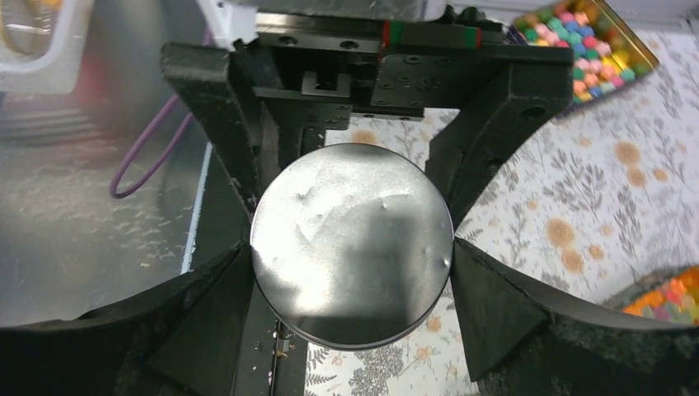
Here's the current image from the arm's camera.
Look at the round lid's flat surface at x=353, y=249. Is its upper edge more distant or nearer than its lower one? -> more distant
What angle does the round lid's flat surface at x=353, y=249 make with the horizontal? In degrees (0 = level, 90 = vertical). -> 2°
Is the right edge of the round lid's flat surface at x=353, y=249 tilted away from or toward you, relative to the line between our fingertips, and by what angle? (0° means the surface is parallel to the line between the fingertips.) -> 2° away
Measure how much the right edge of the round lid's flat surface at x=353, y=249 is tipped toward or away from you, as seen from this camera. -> 1° away
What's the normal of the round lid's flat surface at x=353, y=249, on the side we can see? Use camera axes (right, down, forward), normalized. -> [0.01, -0.32, -0.95]
